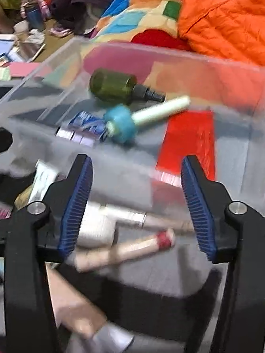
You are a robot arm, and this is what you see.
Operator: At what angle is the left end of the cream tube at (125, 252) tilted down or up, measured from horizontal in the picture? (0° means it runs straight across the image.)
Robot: down by 15°
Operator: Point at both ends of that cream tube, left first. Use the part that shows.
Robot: (73, 263) and (175, 236)
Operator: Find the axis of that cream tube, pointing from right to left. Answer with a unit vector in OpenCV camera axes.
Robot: (-0.96, 0.28, -0.08)
